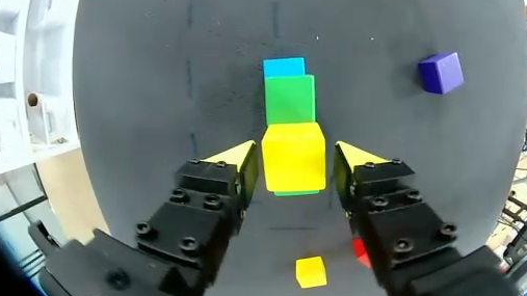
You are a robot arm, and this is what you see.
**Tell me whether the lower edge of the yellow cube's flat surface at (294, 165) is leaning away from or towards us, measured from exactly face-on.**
Away.

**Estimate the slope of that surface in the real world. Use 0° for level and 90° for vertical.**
3°.

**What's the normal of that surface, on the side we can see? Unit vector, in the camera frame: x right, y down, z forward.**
[-0.19, 0.31, -0.93]

